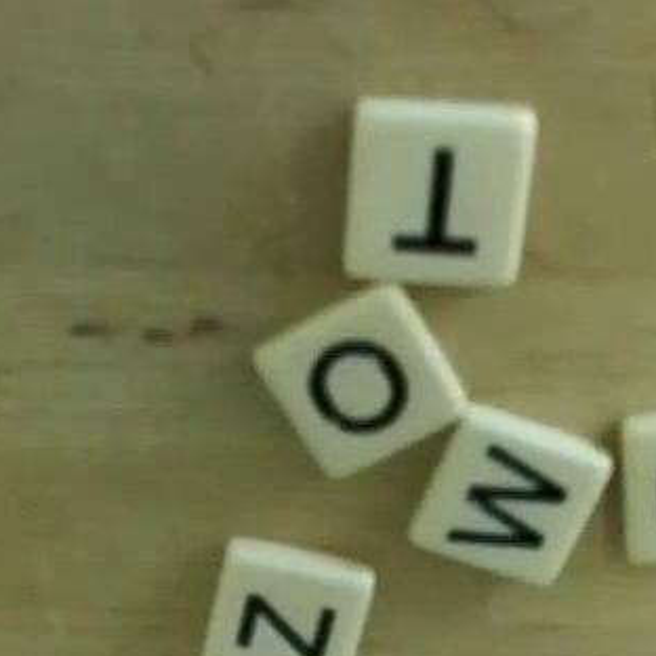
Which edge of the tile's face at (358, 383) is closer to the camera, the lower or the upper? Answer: Upper.
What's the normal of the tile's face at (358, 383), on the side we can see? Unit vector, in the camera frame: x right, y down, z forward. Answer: [-0.02, 0.40, -0.92]
